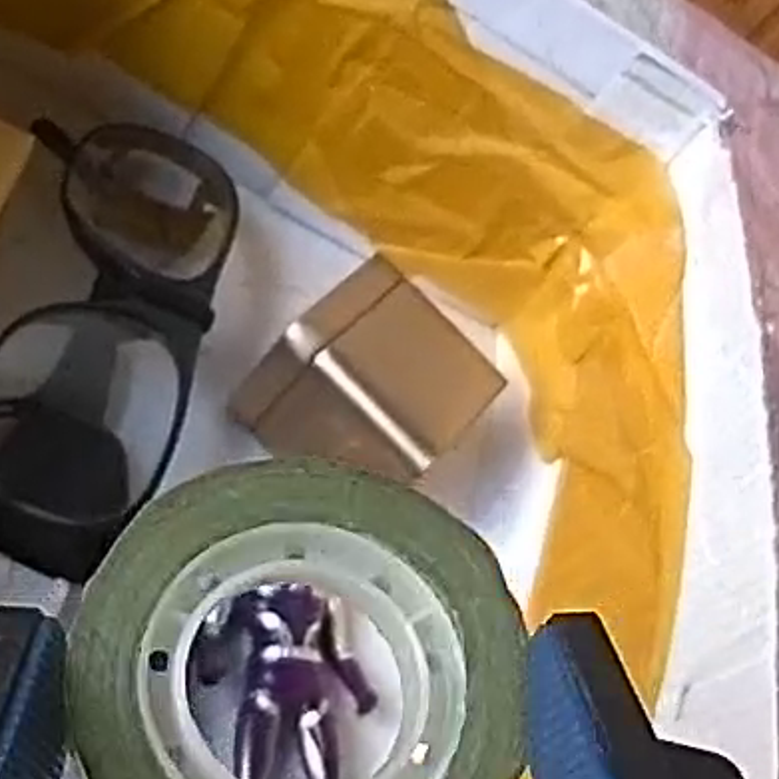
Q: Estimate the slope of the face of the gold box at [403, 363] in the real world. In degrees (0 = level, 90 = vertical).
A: 4°.
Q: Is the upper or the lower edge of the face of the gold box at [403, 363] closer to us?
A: The lower edge.
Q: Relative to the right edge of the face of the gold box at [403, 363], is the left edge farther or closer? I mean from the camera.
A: Closer.
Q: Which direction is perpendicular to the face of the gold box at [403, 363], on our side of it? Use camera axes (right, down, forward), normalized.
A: [0.50, -0.44, -0.75]
